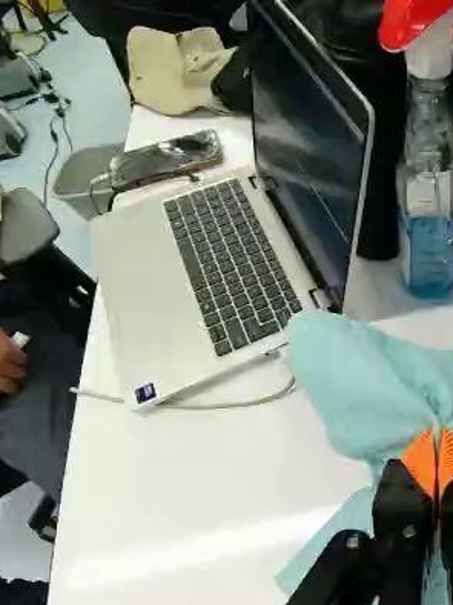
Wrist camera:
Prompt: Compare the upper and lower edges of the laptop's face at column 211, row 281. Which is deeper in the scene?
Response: upper

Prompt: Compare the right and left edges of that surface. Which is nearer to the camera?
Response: right

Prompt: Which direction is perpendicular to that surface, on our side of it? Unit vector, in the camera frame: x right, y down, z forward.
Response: x=-0.41, y=-0.59, z=-0.70

